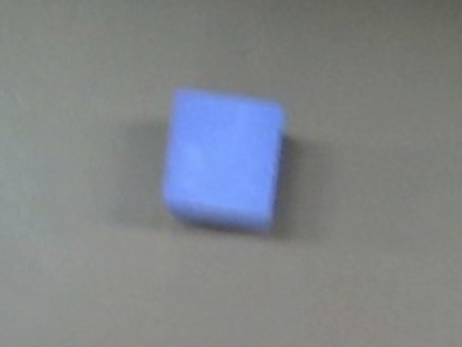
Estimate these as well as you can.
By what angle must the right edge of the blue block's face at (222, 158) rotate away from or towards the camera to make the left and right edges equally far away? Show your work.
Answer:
Normal (right, down, forward): x=0.00, y=-0.18, z=-0.98
Result: 0°
